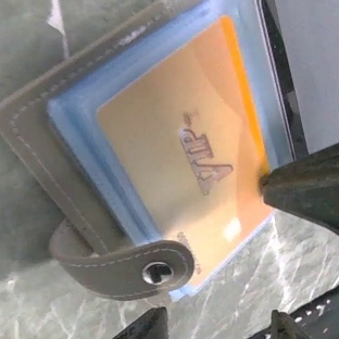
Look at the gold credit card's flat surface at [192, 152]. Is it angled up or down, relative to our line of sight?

Down

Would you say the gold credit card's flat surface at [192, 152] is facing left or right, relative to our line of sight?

Right

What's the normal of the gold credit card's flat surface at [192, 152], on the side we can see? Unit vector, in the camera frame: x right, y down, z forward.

(0.54, 0.33, -0.78)

